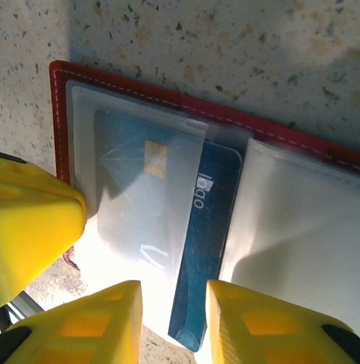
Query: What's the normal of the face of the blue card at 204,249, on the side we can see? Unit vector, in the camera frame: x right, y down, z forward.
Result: x=-0.42, y=0.34, z=-0.84
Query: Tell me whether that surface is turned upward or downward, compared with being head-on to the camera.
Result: downward
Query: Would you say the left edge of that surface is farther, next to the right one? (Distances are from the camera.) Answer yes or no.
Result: yes
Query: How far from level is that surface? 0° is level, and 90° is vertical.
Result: 10°
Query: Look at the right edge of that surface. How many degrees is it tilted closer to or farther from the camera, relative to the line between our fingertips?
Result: 26° closer to the camera
